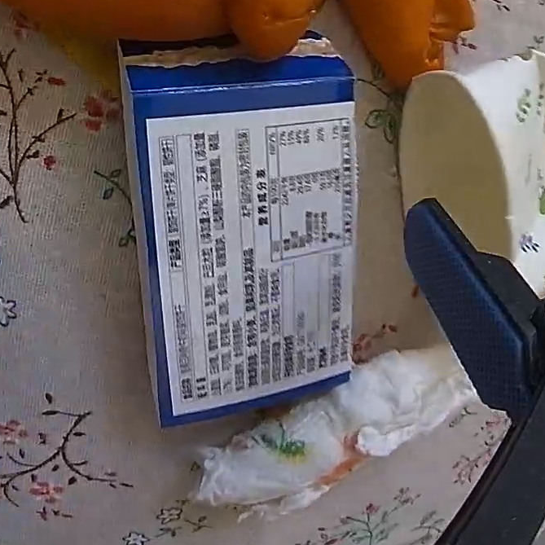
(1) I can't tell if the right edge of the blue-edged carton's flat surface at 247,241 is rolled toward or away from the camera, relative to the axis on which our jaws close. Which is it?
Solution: away
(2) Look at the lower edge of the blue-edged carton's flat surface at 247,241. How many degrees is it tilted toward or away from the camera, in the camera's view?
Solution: away by 18°
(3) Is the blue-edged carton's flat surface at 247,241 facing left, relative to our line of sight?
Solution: no
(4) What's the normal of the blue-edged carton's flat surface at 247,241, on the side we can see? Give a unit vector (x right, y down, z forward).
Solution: (0.41, 0.34, -0.85)
